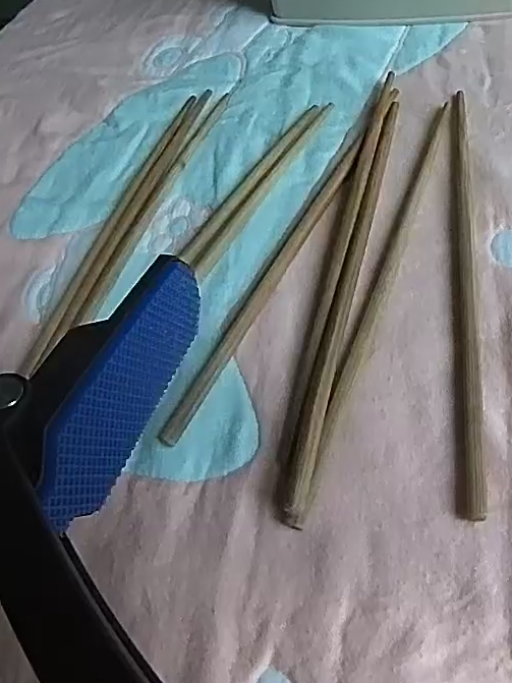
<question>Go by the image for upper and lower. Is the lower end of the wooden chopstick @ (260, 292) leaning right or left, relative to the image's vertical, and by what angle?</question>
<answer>Left by 33 deg.</answer>
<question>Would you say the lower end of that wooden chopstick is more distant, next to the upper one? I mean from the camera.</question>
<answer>No.</answer>
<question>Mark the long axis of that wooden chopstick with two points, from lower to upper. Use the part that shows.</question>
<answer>(164, 444) and (360, 140)</answer>
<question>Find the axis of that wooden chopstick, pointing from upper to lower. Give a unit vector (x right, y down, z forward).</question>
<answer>(-0.50, 0.81, -0.31)</answer>
